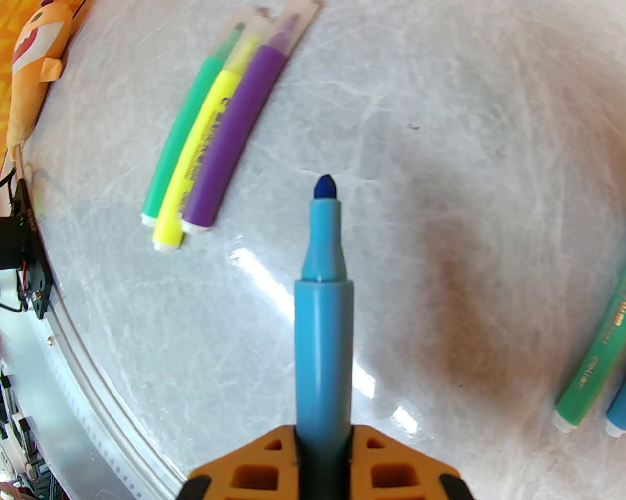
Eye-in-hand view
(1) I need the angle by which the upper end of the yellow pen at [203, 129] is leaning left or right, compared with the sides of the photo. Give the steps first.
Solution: Ends: upper [265, 18]; lower [157, 250]
Result: Right by 25 deg.
